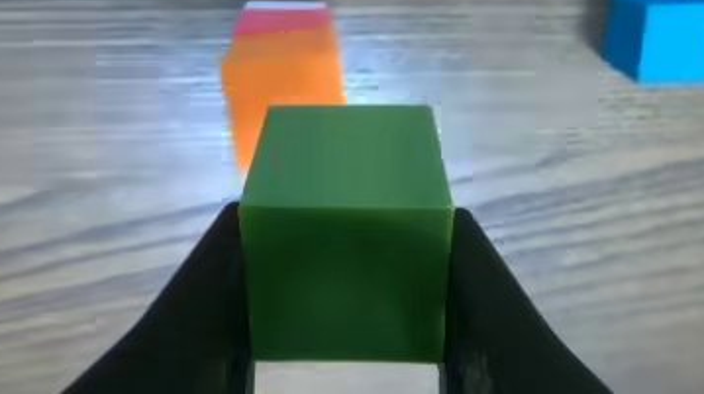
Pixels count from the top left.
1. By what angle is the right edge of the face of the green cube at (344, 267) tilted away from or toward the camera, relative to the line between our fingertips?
0°
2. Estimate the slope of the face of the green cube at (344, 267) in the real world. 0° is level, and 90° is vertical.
5°
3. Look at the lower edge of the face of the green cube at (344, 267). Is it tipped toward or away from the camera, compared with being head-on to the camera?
away from the camera
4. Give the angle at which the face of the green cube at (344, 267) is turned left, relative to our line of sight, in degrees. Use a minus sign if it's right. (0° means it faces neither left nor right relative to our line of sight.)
1
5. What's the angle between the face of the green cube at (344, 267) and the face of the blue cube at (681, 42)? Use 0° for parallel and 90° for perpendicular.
2°
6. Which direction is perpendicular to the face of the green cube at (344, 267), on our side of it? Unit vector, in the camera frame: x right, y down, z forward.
x=0.00, y=0.44, z=-0.90
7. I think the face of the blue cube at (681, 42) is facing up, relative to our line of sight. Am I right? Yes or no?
no
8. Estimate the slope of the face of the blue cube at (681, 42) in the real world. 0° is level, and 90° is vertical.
3°
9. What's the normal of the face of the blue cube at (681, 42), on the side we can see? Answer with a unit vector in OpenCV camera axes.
x=0.03, y=0.44, z=-0.90
